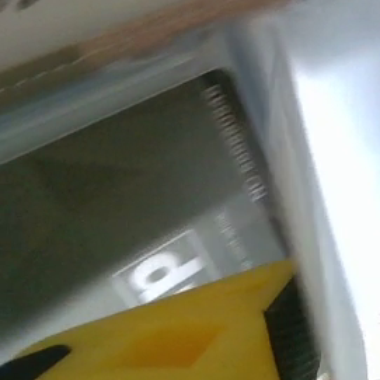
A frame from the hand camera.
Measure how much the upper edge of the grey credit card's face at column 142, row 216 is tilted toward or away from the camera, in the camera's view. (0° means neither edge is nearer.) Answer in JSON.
{"direction": "toward", "degrees": 25}

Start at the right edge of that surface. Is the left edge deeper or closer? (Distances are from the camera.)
Closer.

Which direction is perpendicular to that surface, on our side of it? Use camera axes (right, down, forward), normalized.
[0.38, 0.37, -0.85]

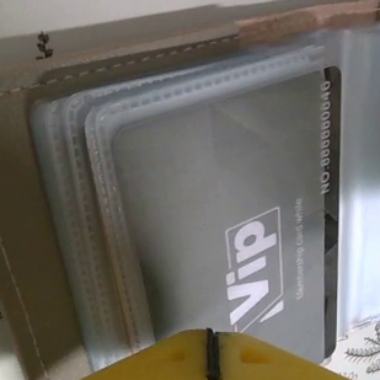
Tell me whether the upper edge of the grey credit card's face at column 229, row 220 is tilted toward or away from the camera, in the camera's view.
Toward.

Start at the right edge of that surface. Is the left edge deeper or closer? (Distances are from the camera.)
Closer.

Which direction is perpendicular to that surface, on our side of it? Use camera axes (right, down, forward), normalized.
[0.50, 0.33, -0.80]

